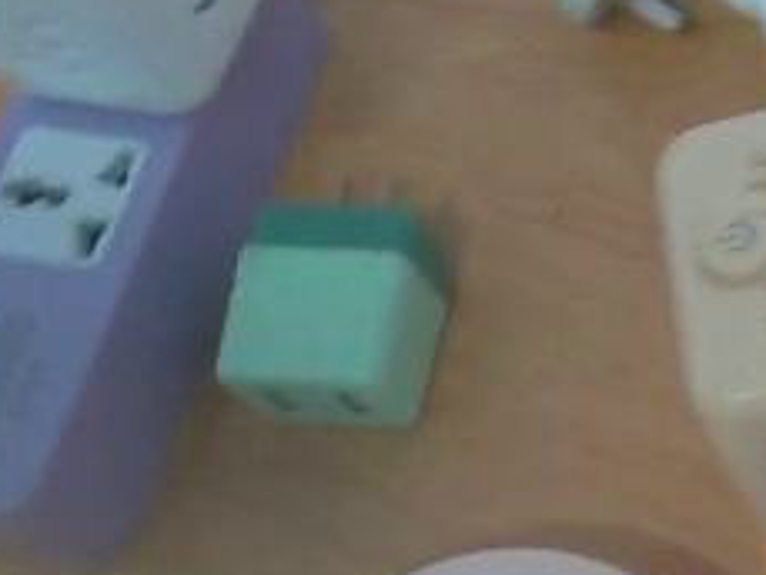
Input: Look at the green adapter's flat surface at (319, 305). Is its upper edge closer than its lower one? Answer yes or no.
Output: no
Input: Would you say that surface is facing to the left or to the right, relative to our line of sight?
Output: left
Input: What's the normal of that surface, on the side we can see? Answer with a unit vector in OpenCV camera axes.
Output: [-0.40, -0.50, -0.77]
